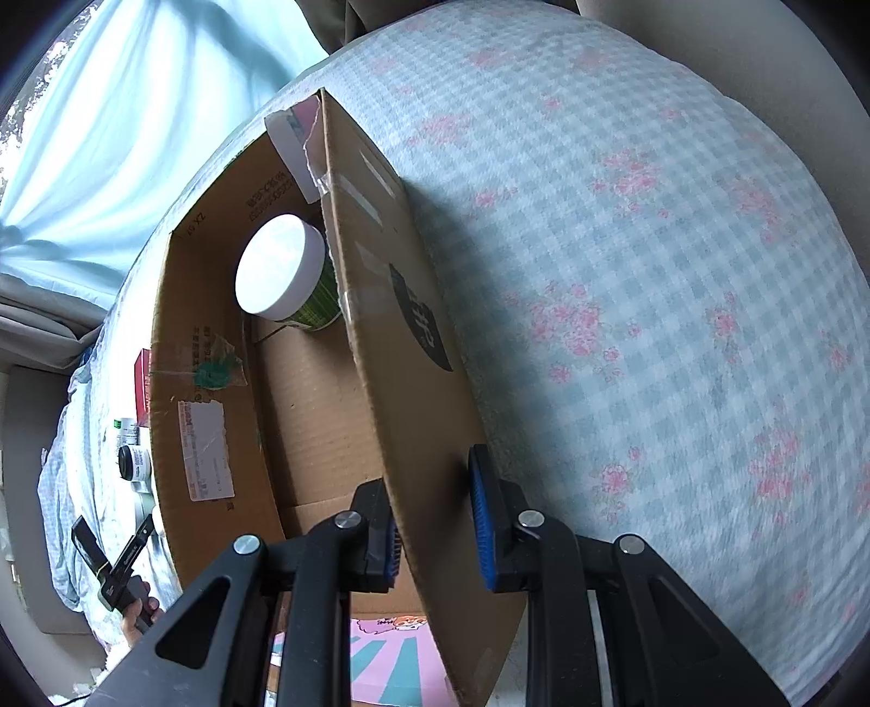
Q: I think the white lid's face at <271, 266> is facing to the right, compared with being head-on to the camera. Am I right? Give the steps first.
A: Normal (right, down, forward): (-0.33, -0.18, -0.93)
Result: no
